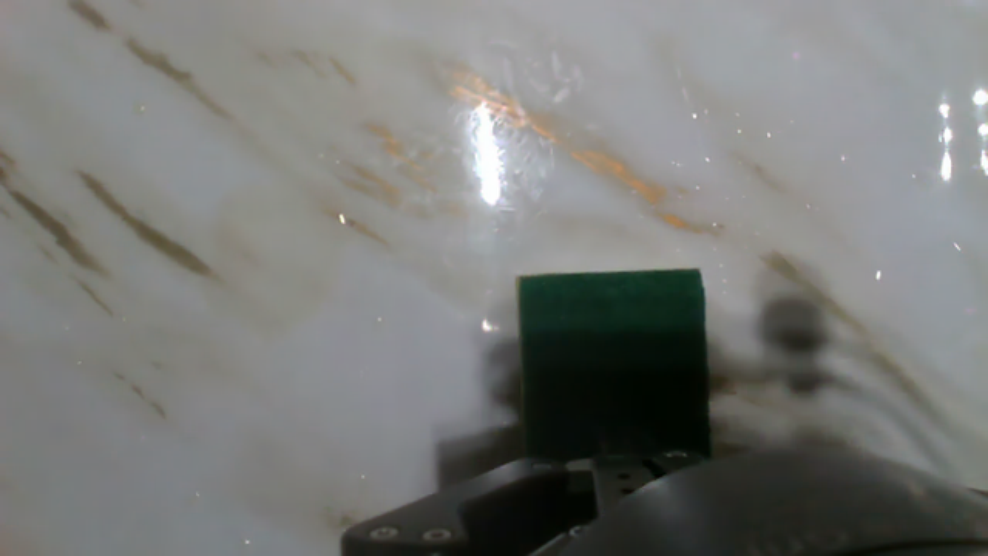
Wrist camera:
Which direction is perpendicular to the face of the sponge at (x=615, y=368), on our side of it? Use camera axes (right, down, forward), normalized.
[-0.05, 0.02, -1.00]
